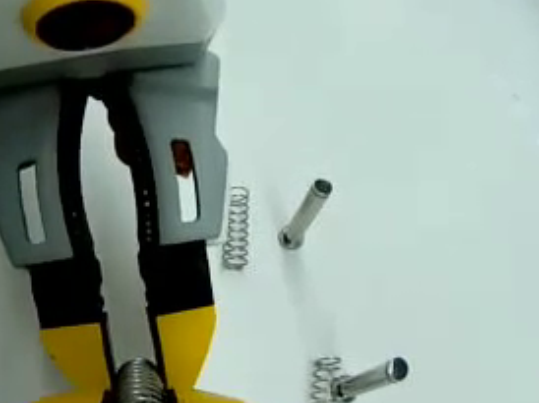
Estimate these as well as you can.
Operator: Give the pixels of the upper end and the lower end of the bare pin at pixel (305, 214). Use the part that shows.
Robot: (327, 179) and (283, 248)
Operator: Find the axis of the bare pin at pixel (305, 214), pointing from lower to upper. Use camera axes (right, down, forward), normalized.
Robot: (0.26, -0.53, -0.81)
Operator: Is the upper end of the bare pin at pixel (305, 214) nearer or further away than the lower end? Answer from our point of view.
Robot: Nearer.
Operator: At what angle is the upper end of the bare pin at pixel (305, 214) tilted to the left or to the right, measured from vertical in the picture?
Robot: 32° right.
